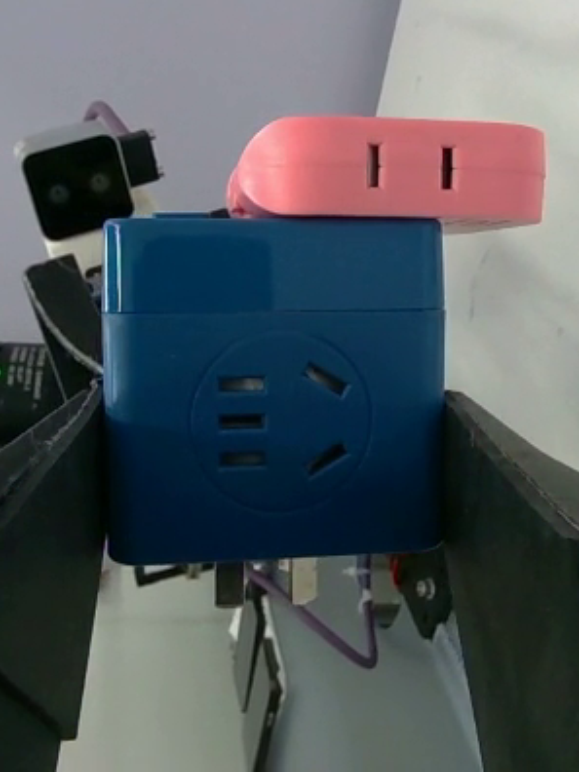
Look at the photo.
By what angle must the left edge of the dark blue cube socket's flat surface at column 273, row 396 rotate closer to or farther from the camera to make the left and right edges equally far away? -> turn it farther from the camera by 5°
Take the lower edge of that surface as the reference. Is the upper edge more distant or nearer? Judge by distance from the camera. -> nearer
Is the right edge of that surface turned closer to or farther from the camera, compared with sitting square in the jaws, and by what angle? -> farther from the camera by 6°
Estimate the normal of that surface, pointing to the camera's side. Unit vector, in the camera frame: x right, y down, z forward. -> [0.11, 0.18, -0.98]
